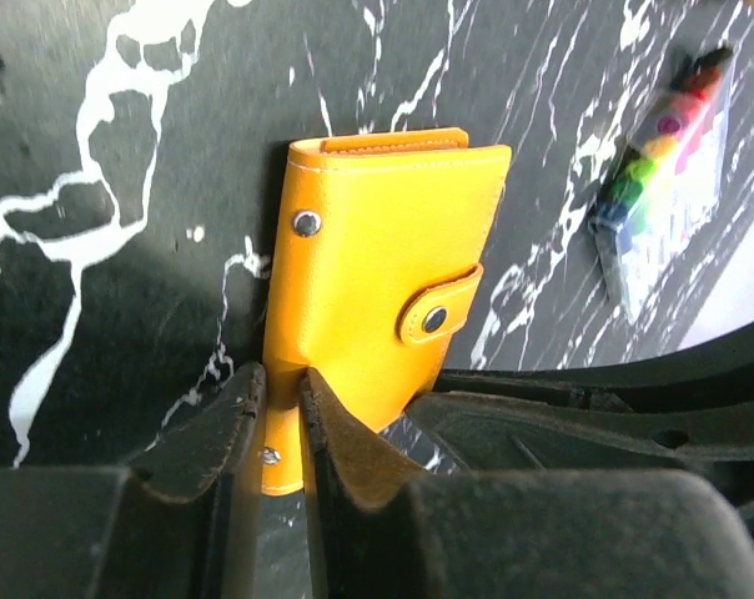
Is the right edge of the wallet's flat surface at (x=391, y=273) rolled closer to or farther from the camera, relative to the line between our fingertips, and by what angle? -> farther by 34°
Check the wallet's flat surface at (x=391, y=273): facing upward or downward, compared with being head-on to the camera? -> down
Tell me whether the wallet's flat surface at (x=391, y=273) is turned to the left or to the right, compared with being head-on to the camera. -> right
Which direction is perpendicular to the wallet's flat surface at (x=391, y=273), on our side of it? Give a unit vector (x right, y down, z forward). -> [0.67, 0.49, -0.57]
